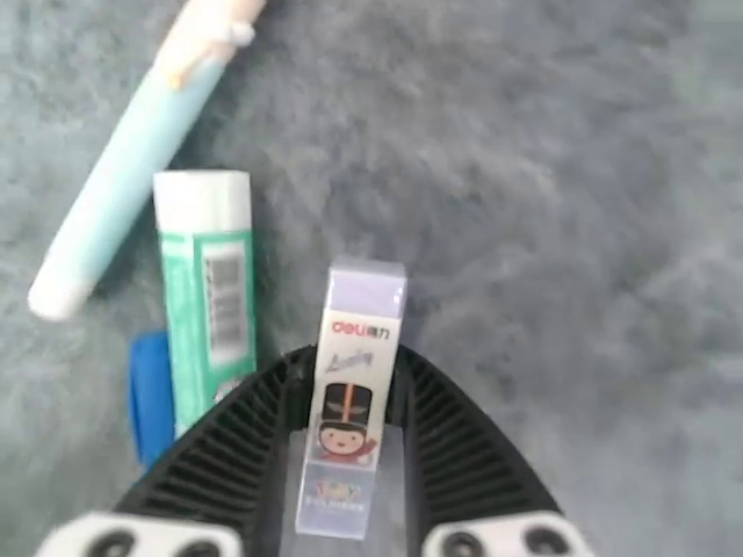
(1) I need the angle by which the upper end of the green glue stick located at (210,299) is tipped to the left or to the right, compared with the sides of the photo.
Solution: 0 degrees
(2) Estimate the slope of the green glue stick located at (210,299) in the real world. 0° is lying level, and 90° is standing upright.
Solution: 1 degree
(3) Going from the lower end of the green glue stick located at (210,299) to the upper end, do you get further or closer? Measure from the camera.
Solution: closer
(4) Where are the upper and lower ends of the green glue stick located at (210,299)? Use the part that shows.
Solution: (210,170) and (210,432)
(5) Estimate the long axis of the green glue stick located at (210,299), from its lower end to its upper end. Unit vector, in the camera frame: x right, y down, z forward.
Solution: x=0.07, y=-0.97, z=-0.24
